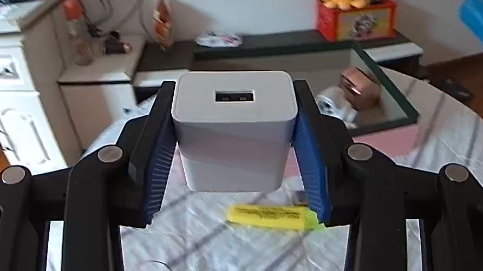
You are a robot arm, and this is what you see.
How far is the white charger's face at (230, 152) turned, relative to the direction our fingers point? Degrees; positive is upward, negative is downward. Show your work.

Normal (right, down, forward): x=0.02, y=0.73, z=-0.68
Fingers: x=-0.04, y=-0.62, z=0.79
Result: -9

